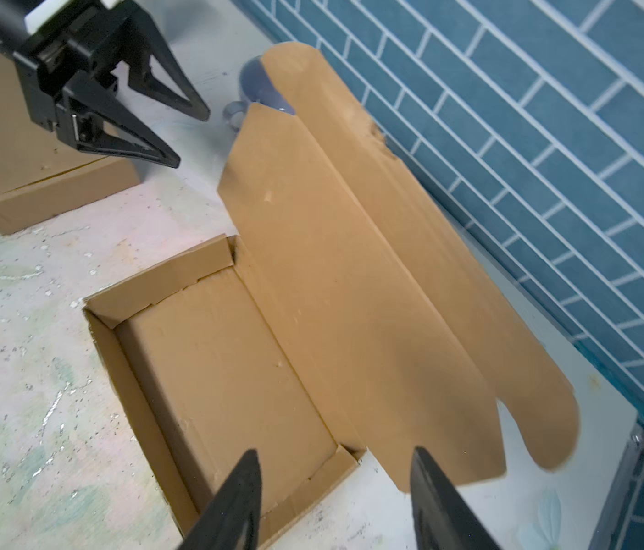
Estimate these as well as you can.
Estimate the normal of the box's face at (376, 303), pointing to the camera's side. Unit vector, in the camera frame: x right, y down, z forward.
(-0.72, 0.31, -0.62)
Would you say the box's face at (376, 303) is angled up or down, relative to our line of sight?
down
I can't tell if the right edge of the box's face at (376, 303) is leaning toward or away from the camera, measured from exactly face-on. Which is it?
toward the camera
